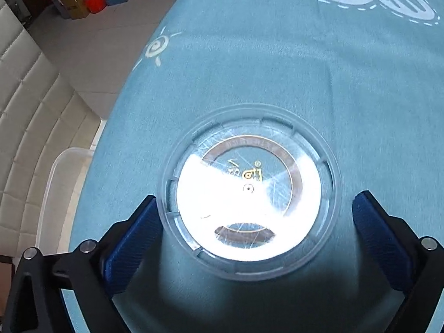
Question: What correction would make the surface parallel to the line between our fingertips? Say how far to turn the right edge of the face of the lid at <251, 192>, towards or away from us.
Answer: Turn it 2° away from us.

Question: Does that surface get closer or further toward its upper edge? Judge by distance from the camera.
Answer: Further.

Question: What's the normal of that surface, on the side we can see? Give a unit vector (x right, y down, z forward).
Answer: (-0.16, -0.32, -0.93)

